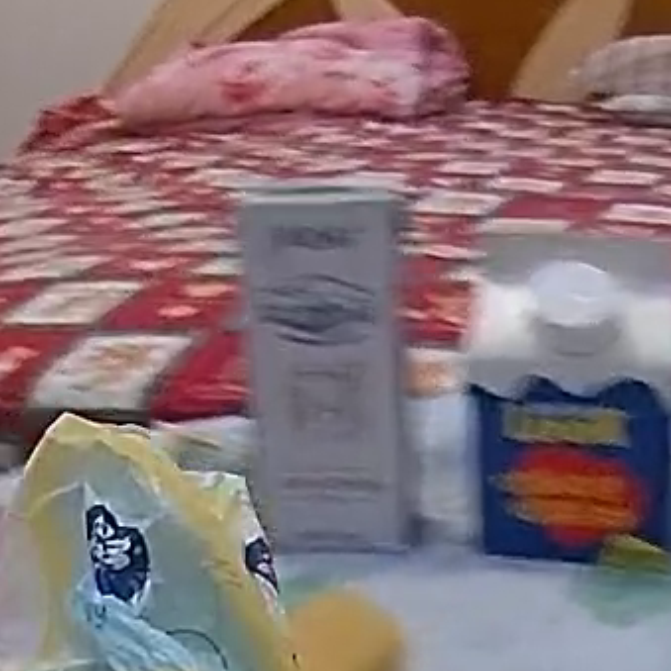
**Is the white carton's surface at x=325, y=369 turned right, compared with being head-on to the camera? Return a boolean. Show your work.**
Normal (right, down, forward): x=-0.13, y=0.23, z=-0.96
Result: false

